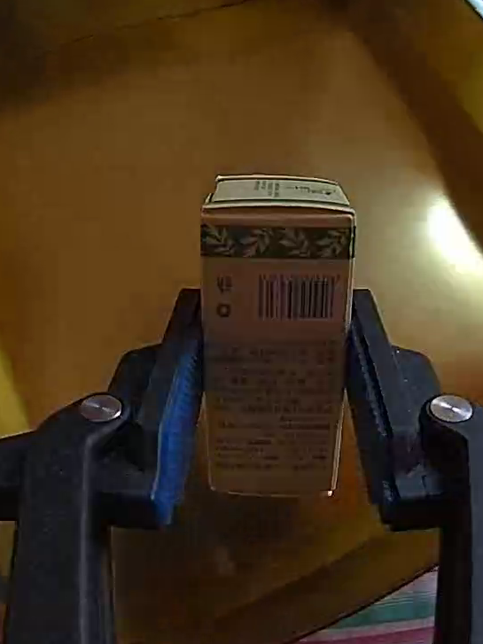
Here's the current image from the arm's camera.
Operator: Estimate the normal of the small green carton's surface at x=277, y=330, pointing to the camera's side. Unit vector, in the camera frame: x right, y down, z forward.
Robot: x=-0.11, y=0.36, z=-0.92
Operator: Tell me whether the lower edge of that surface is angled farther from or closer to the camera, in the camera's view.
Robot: farther
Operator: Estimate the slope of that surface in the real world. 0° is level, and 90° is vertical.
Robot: 39°
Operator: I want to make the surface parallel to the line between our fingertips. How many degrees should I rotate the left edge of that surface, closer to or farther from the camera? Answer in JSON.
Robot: {"turn": "closer", "degrees": 4}
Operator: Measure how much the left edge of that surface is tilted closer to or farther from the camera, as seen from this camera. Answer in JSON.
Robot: {"direction": "farther", "degrees": 3}
